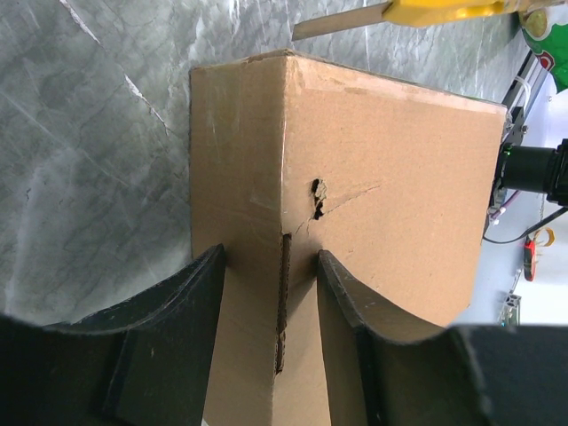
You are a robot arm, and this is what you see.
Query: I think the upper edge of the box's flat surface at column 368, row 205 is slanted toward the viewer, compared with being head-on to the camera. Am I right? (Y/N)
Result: Y
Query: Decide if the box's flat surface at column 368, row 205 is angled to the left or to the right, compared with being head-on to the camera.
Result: To the right.
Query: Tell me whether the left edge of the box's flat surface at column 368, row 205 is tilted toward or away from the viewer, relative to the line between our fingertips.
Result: Toward the viewer.
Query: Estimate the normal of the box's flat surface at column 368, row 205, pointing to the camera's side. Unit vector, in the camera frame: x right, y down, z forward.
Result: (0.69, 0.20, -0.69)
